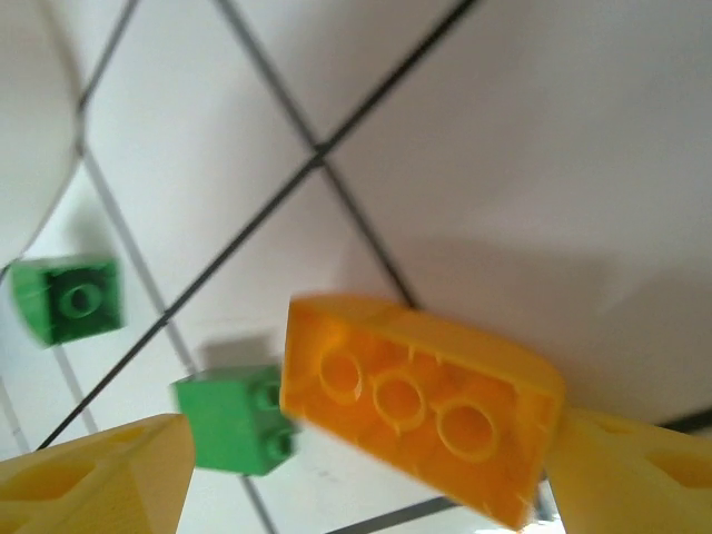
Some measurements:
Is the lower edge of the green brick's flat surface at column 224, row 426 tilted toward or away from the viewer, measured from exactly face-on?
away
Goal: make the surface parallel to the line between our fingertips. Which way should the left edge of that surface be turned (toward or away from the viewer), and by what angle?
turn it toward the viewer by 32°
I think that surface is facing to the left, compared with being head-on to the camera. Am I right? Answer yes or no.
yes
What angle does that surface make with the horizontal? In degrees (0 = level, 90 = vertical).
0°
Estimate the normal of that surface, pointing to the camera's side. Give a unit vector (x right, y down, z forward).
[-0.54, 0.13, -0.83]
